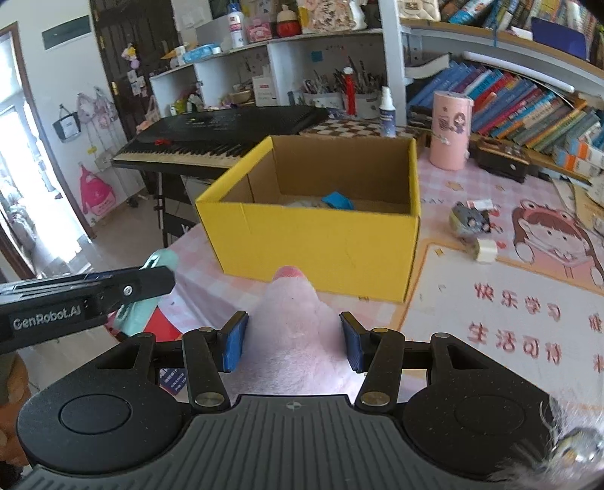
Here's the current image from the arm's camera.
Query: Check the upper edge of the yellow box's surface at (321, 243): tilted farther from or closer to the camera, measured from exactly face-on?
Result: closer to the camera
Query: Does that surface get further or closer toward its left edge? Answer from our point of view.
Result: further
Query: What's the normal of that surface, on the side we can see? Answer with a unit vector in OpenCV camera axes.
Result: [-0.31, 0.65, -0.69]
